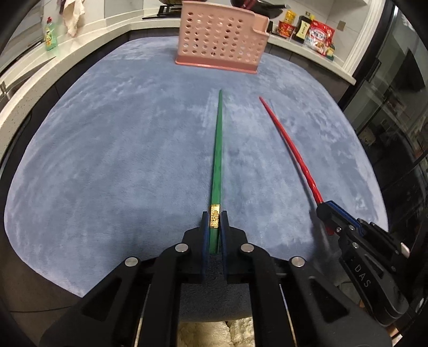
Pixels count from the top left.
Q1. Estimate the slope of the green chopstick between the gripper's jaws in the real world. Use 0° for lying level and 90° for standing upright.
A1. 3 degrees

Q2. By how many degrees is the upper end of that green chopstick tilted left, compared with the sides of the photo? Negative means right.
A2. -3

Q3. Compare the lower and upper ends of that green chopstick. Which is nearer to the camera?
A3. the lower end

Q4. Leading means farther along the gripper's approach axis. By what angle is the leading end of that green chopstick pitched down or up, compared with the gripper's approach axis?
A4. up by 40 degrees

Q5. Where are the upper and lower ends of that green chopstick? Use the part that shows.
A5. (220, 90) and (213, 254)

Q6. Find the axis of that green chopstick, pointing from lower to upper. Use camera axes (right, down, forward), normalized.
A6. [0.05, -0.82, 0.57]

